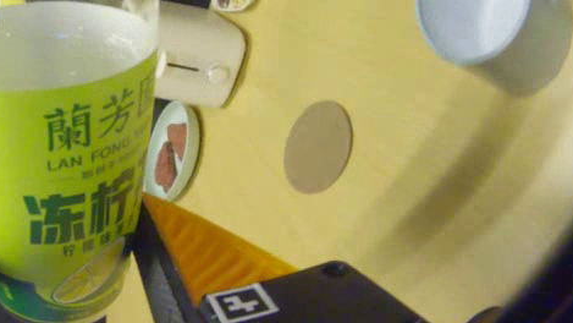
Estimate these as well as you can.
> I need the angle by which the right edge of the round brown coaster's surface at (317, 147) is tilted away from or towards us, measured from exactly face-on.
Towards by 51°
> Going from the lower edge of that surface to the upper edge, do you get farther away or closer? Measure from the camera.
Farther away
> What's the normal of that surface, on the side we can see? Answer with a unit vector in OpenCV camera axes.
[-0.81, -0.16, -0.56]
